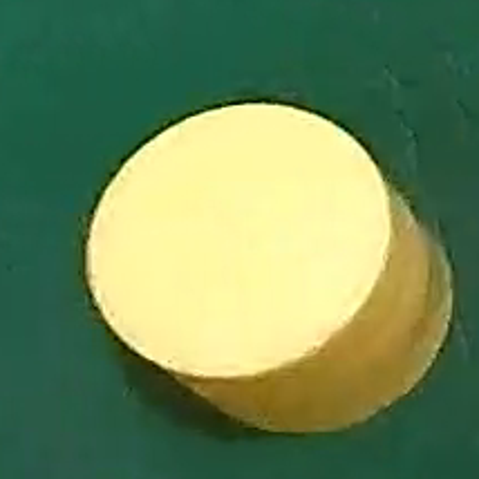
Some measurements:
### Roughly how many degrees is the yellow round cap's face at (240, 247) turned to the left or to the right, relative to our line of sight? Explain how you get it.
Normal (right, down, forward): x=-0.31, y=-0.34, z=-0.89
Result: 19° to the left

